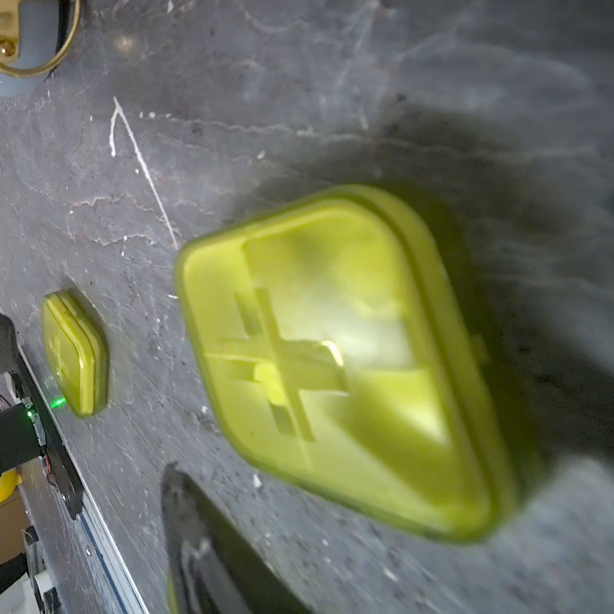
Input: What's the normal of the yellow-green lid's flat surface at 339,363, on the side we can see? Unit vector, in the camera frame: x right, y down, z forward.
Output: [-0.54, 0.31, -0.78]
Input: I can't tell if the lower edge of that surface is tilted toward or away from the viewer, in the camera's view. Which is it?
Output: Away
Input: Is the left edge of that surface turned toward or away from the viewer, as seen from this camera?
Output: Away
